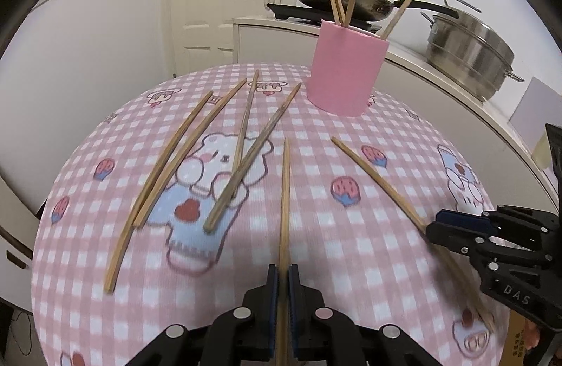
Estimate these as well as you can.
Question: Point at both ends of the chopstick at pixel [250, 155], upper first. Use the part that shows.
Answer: [301, 83] and [206, 232]

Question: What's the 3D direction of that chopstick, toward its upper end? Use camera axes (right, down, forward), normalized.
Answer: [0.30, -0.69, 0.66]

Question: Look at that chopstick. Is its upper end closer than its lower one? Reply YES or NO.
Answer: NO

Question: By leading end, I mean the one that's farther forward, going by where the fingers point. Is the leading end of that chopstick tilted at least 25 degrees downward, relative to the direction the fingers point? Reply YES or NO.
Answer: NO

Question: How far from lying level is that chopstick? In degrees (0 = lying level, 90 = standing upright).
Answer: 1 degree

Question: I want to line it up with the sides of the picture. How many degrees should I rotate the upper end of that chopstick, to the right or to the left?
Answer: Turn it to the left by 33 degrees

